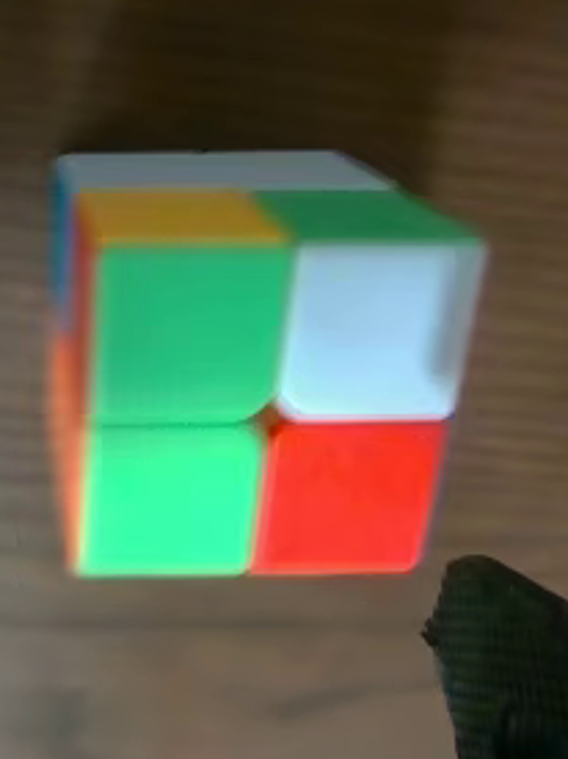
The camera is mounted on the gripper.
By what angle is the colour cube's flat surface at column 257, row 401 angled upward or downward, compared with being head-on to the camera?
down by 28 deg
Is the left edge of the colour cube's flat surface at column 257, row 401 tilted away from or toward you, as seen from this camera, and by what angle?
toward by 18 deg
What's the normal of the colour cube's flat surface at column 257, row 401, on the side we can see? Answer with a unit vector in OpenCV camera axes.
[0.30, 0.43, -0.85]
